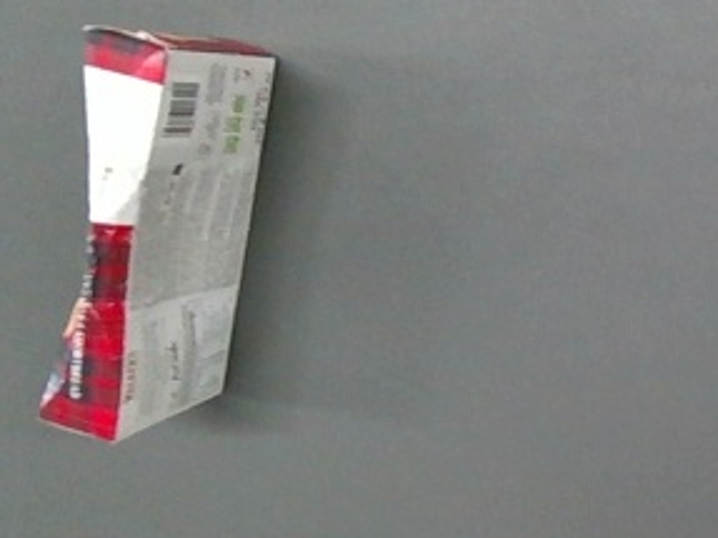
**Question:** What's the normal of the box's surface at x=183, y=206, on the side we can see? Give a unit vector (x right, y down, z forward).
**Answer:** (0.88, 0.30, -0.37)

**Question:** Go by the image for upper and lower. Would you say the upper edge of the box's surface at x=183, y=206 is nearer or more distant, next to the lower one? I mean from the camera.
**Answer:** nearer

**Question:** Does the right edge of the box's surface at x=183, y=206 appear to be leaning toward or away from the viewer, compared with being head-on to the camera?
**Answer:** away

